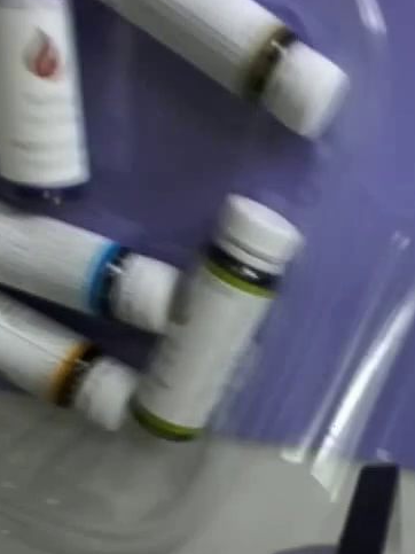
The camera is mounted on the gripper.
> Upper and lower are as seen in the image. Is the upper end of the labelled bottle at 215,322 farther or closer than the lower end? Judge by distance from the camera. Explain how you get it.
Ends: upper 270,209; lower 161,437
Axis, lower to upper (right, down, forward): [0.40, -0.86, -0.30]
Result: closer
